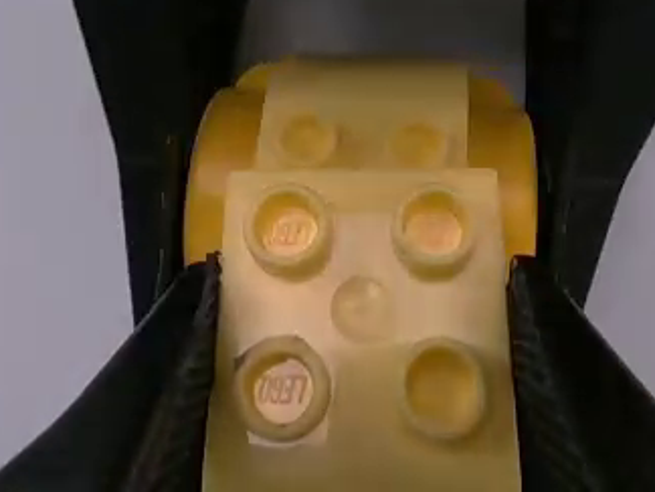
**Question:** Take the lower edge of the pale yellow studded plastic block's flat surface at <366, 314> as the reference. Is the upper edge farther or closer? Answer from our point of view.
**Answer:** Farther.

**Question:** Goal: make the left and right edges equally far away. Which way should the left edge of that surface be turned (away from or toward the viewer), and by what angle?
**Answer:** Turn it toward the viewer by 1°.

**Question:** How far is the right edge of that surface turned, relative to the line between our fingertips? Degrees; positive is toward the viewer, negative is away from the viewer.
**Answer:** 1

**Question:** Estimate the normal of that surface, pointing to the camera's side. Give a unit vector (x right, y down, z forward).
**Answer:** (-0.06, -0.28, -0.96)

